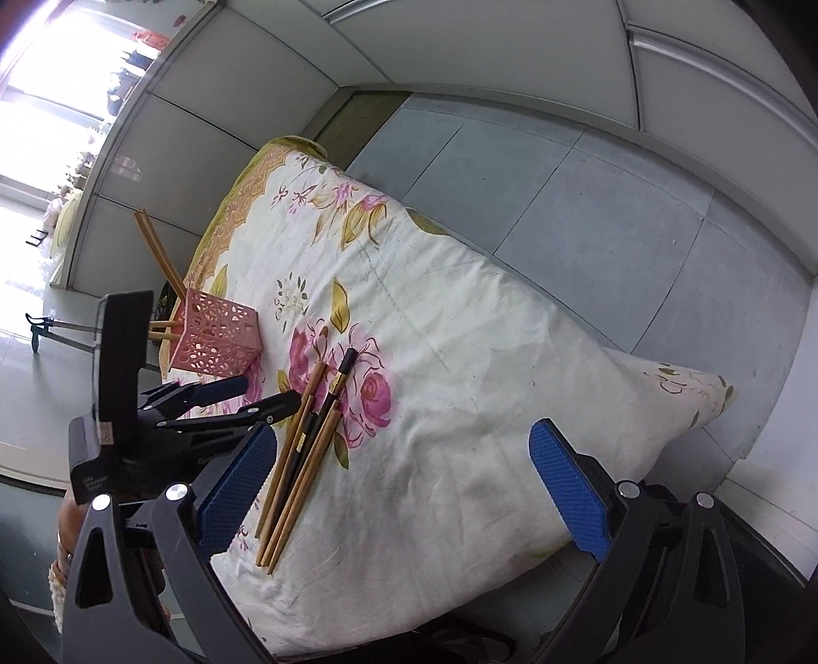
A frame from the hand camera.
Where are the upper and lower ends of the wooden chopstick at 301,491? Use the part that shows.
337,408 and 268,573
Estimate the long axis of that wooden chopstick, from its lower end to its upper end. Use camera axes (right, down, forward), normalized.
[0.43, -0.90, -0.05]
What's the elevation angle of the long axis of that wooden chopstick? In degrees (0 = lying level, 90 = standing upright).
0 deg.
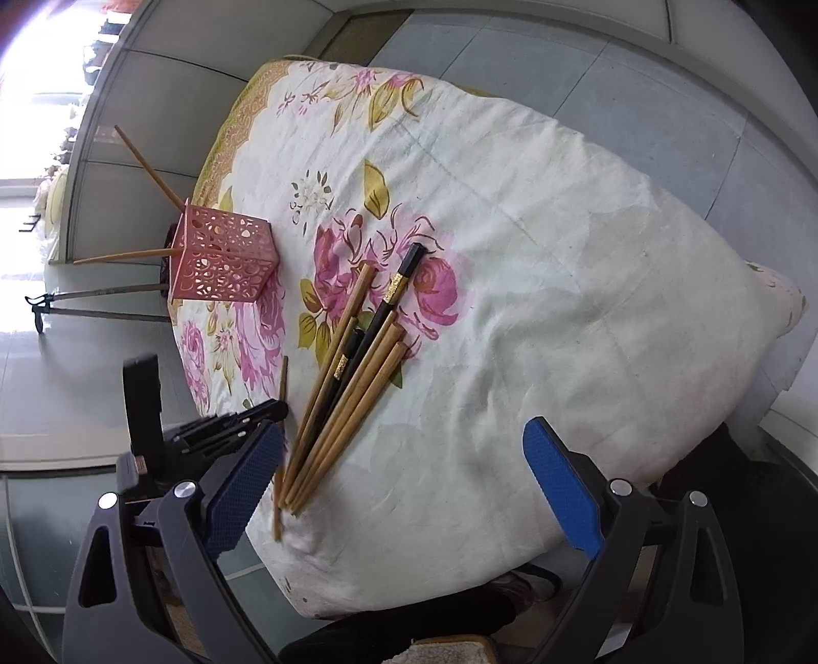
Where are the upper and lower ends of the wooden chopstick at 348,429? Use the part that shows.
404,343 and 293,514
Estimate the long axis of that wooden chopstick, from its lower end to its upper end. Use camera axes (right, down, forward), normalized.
[0.50, -0.78, -0.37]
